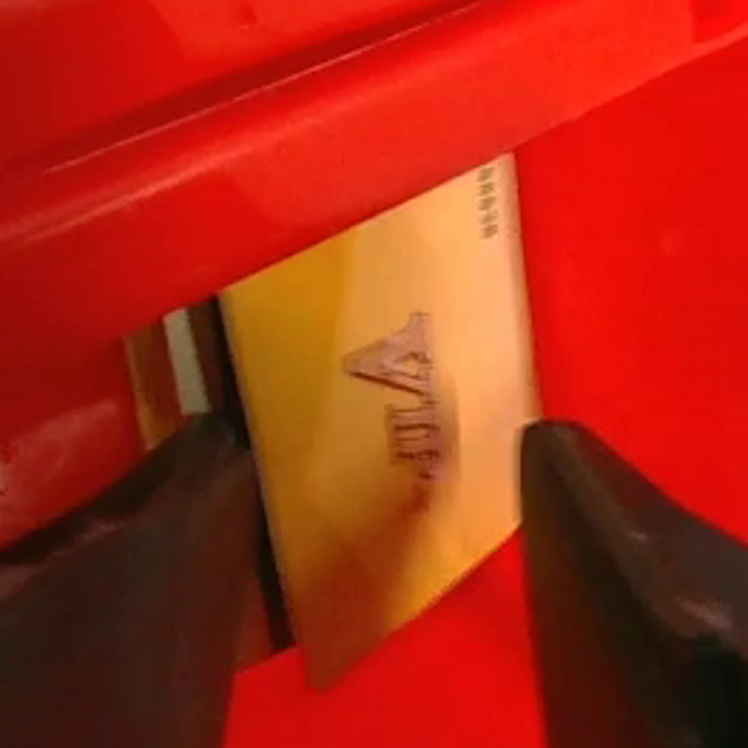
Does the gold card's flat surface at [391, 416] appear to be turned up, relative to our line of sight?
no
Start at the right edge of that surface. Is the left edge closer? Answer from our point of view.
yes
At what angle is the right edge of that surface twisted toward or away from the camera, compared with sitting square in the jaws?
39 degrees away
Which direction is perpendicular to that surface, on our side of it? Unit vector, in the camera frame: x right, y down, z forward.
[0.60, 0.31, -0.74]
